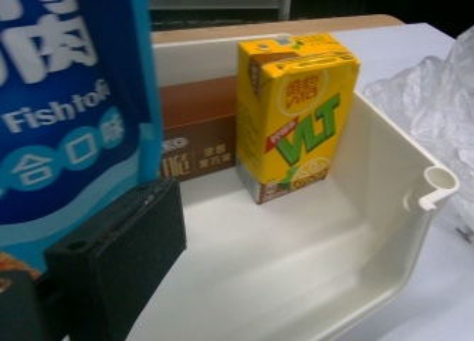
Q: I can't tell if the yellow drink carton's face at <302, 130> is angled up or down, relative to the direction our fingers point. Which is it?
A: Down.
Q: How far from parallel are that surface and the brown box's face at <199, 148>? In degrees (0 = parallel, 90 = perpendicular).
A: 1 deg.
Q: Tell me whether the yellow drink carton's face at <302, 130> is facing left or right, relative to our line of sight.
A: Right.
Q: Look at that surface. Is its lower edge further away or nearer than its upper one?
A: Further away.
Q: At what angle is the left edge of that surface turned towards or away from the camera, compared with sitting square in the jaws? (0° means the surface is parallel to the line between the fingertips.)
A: 32 deg towards.
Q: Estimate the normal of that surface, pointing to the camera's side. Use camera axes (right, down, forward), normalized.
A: (0.41, 0.64, -0.65)
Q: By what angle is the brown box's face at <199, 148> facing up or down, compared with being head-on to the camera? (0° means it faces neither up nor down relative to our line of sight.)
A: 41 deg down.
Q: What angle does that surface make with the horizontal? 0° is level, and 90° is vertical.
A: 90 deg.
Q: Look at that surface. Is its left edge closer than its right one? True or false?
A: True.
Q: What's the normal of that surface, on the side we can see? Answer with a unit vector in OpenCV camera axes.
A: (0.41, 0.66, -0.63)
